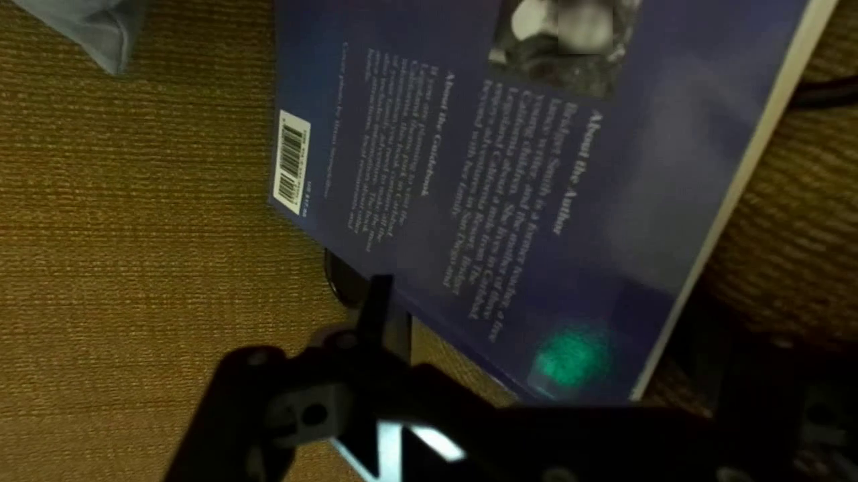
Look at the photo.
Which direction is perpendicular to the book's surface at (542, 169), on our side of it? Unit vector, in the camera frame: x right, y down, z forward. (-0.72, 0.08, -0.69)
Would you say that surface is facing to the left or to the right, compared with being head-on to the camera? Left.
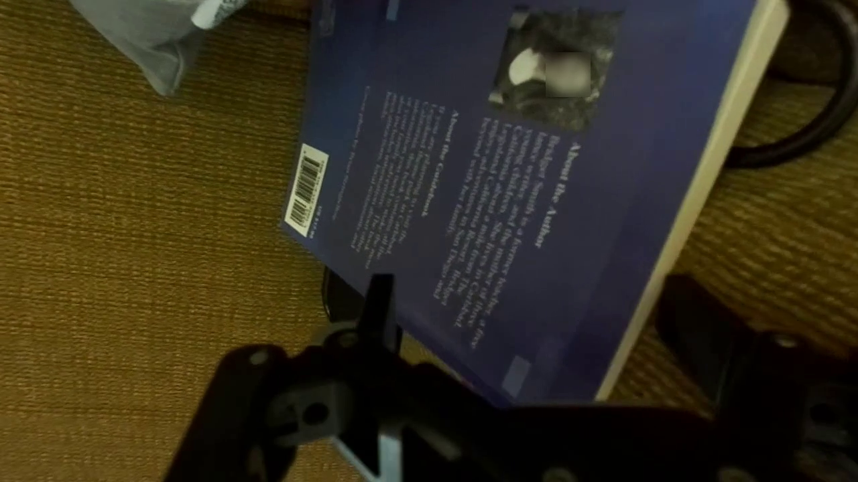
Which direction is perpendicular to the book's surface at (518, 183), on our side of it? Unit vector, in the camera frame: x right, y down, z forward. (-0.71, -0.07, -0.70)
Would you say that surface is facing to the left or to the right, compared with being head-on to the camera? Left.
